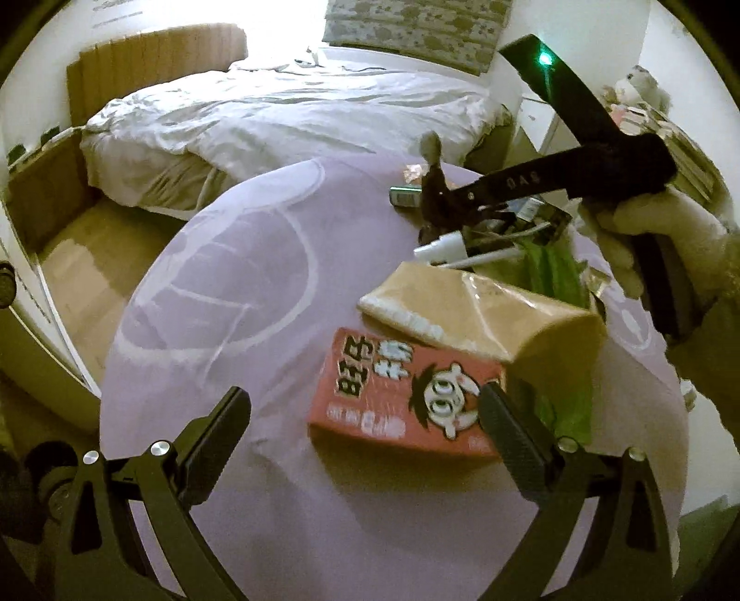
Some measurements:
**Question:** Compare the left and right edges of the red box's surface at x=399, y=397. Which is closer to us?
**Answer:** Left

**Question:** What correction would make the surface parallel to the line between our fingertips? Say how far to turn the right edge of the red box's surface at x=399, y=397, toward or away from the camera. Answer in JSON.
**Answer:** {"turn": "toward", "degrees": 6}

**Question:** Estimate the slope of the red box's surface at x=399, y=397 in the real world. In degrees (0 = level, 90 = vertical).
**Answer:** 5 degrees

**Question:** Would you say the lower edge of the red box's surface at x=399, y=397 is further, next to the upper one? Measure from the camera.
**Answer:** No

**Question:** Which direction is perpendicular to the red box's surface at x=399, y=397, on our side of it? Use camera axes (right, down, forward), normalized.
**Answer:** x=0.13, y=-0.67, z=-0.73

